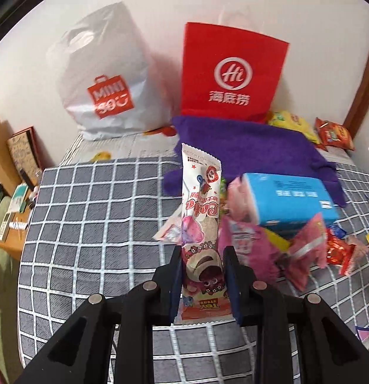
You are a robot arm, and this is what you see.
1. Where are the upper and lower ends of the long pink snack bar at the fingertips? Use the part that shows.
199,142 and 204,321
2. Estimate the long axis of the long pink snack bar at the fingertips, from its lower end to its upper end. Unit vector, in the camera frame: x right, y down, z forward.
[0.01, -0.89, 0.45]
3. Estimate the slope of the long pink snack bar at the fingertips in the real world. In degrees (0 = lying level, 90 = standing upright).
15 degrees
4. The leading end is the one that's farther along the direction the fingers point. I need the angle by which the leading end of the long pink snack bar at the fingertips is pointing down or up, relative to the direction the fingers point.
Up by 52 degrees
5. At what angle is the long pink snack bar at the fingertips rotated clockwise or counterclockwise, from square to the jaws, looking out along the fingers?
Counterclockwise by 2 degrees
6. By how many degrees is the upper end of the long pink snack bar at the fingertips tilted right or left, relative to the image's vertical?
Left by 2 degrees
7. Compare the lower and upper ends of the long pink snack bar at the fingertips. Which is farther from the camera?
Upper
